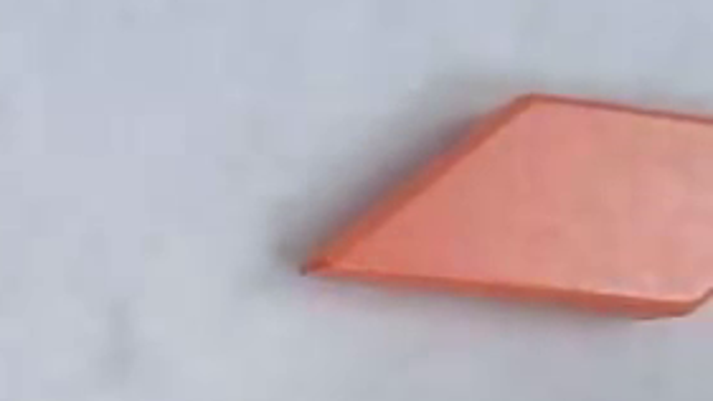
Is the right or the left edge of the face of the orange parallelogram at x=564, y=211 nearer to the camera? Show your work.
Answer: Normal (right, down, forward): (0.38, -0.11, -0.92)
Result: left
